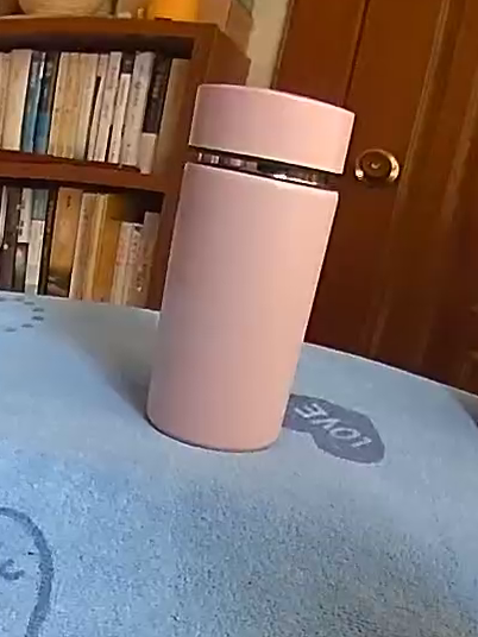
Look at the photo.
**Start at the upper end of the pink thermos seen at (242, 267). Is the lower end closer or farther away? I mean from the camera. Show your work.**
Ends: lower (214, 450); upper (268, 89)
Axis, upper to lower (right, down, forward): x=-0.15, y=0.96, z=0.25
Result: Farther away.

